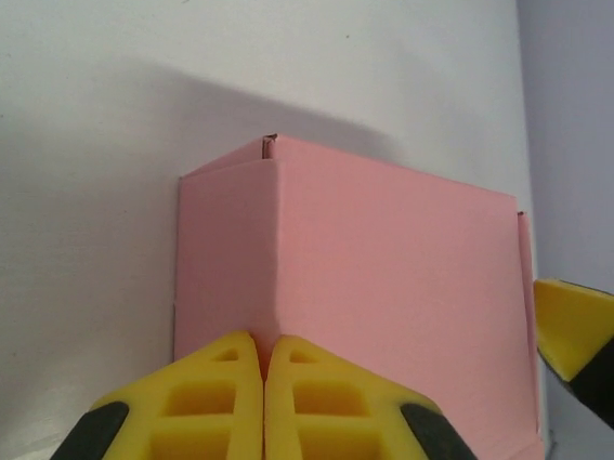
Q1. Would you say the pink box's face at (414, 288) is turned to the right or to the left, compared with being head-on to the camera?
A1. Right.

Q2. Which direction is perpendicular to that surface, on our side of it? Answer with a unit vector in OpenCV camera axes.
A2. (0.72, -0.05, -0.69)

